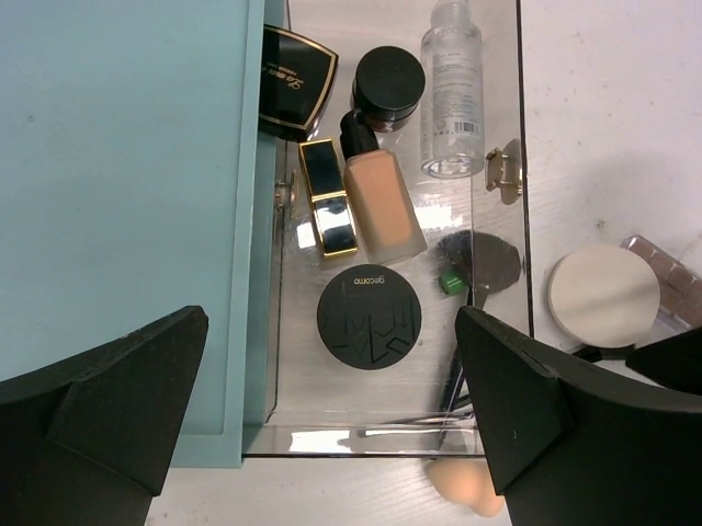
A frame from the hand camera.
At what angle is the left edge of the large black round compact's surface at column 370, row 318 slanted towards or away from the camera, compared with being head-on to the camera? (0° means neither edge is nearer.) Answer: towards by 7 degrees
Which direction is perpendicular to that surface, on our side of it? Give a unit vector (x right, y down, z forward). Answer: (0.08, -0.17, -0.98)
